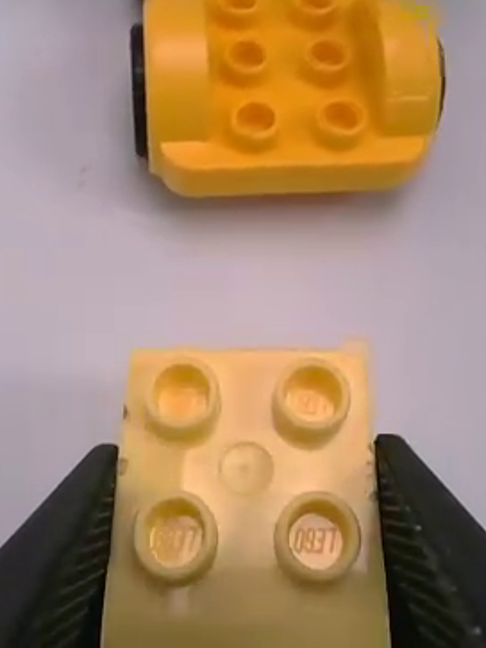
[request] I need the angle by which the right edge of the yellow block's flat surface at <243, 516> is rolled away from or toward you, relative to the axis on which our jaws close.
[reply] 3 deg away from me
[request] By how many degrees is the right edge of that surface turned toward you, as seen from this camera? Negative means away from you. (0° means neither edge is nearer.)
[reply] -2
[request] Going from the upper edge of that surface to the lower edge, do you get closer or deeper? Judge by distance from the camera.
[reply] Closer
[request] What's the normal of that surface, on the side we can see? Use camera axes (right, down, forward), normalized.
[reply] x=0.04, y=-0.41, z=-0.91
